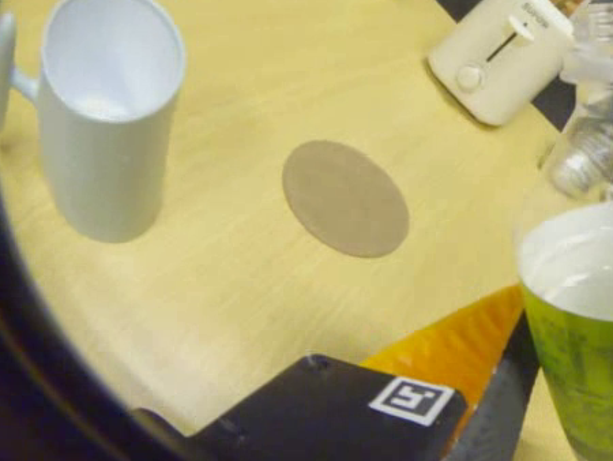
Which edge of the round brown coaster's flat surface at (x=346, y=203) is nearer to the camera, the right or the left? left
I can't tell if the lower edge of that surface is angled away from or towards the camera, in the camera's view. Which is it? towards
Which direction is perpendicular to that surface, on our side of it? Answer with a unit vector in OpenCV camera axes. (0.42, -0.51, -0.75)
